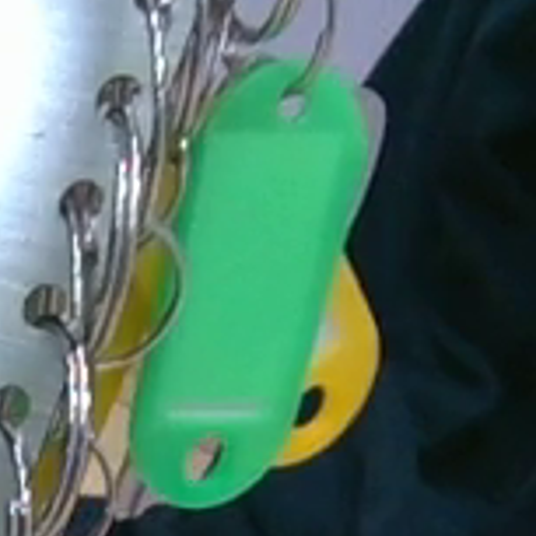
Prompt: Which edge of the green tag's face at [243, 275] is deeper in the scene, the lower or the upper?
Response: The lower edge.

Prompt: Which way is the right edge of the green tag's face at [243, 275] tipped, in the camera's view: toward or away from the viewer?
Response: Away from the viewer.

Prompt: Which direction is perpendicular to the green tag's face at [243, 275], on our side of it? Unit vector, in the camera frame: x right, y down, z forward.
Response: [0.26, 0.30, -0.92]

